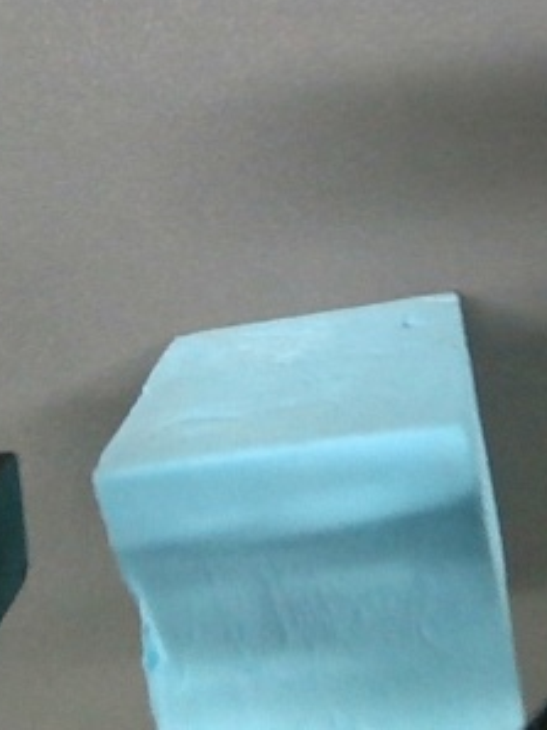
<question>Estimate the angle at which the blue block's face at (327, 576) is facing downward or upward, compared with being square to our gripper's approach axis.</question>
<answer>4° down</answer>
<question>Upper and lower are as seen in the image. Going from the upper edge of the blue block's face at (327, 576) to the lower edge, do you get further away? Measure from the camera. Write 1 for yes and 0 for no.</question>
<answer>1</answer>
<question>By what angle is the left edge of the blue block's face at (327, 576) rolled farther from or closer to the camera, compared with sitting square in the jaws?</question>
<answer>3° farther</answer>
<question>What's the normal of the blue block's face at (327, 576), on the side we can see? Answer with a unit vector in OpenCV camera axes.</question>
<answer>x=-0.15, y=0.37, z=-0.92</answer>
